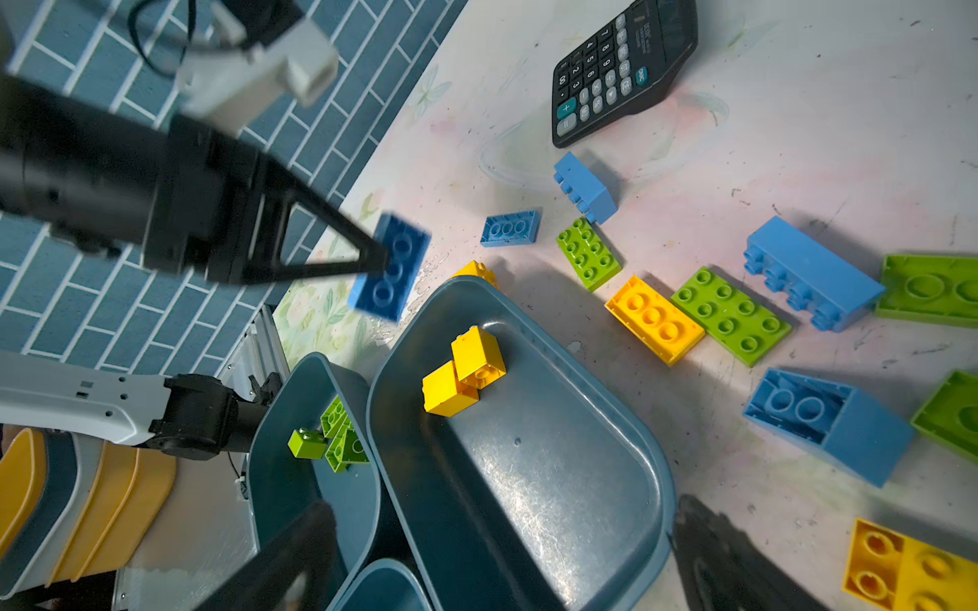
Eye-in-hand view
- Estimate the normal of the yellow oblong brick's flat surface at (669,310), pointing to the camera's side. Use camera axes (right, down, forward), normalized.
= (-0.63, -0.33, -0.70)
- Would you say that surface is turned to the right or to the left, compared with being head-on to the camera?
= To the left.
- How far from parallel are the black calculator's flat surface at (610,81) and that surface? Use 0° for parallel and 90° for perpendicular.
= 4°.
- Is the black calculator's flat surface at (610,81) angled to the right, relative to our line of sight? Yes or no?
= No.
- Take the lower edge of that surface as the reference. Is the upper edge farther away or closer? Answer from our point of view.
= Farther away.
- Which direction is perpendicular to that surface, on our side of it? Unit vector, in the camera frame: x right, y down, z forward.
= (-0.68, -0.32, -0.66)
